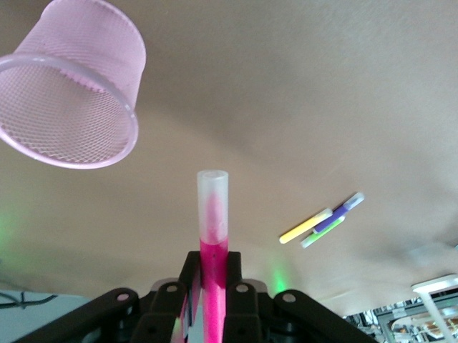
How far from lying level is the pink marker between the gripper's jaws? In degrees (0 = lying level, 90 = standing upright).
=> 36 degrees
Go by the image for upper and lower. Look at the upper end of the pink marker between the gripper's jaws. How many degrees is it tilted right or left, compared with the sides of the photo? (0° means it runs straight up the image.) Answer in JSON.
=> {"direction": "left", "degrees": 1}
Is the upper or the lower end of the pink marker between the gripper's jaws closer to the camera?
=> Upper
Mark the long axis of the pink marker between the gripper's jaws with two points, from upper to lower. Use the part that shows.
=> (212, 170) and (215, 342)
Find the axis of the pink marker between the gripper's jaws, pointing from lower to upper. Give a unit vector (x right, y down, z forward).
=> [0.00, -0.96, -0.26]
